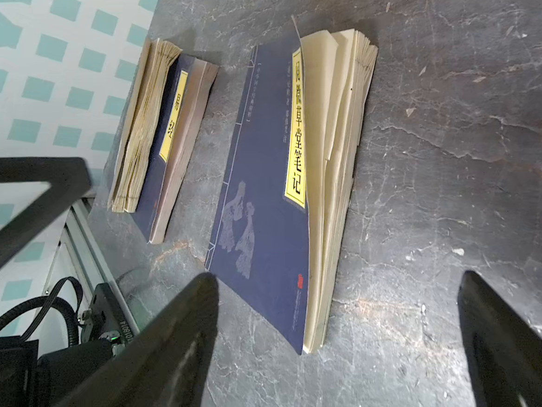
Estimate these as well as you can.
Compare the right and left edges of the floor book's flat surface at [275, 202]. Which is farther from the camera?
left
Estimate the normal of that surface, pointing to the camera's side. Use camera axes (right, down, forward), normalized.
[-0.80, -0.07, -0.60]
